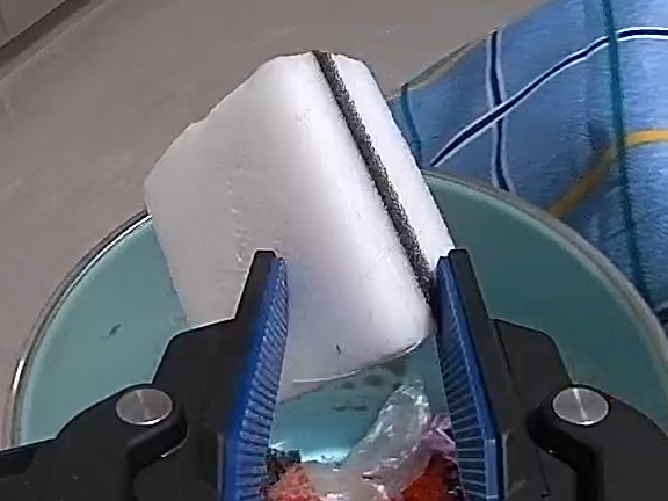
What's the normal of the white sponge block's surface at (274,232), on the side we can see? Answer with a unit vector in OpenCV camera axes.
[-0.63, 0.12, -0.77]
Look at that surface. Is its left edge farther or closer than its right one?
farther
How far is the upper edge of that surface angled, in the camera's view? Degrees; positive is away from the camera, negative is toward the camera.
-8
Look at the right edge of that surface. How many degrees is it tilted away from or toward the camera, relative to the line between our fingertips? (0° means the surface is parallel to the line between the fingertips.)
toward the camera by 38 deg
